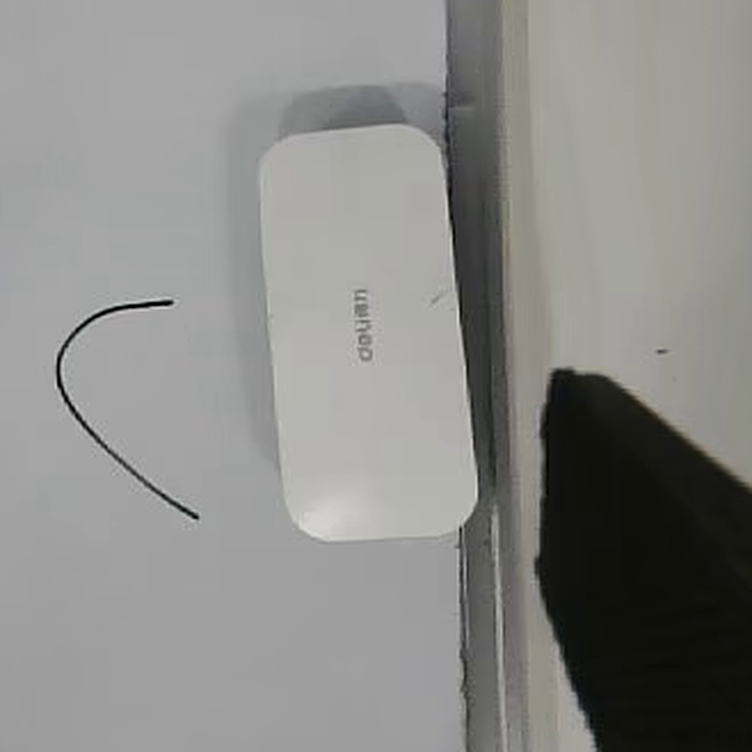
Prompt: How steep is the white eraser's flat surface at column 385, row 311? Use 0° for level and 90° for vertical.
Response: 2°

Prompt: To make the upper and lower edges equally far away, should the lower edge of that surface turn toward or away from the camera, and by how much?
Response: Turn it away from the camera by 4°

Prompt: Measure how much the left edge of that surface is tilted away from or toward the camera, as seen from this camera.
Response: Away from the camera by 3°

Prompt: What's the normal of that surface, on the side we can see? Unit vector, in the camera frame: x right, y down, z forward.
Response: x=-0.06, y=-0.02, z=-1.00

